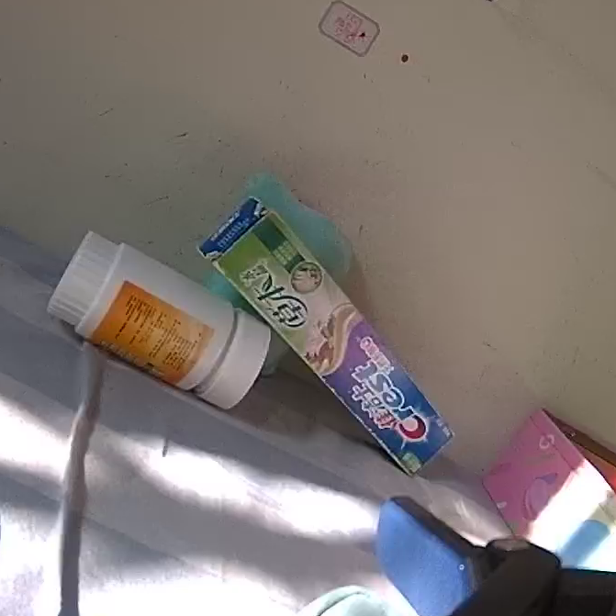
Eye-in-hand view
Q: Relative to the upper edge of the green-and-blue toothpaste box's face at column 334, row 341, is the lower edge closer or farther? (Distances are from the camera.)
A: farther
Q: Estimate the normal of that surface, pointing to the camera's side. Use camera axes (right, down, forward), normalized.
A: [0.40, 0.34, -0.85]
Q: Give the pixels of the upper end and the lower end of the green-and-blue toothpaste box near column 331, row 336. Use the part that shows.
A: column 226, row 217 and column 432, row 458
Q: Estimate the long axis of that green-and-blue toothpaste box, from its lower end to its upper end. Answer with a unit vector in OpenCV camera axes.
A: [-0.56, -0.64, -0.52]
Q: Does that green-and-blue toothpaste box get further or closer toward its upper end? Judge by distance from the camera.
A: closer
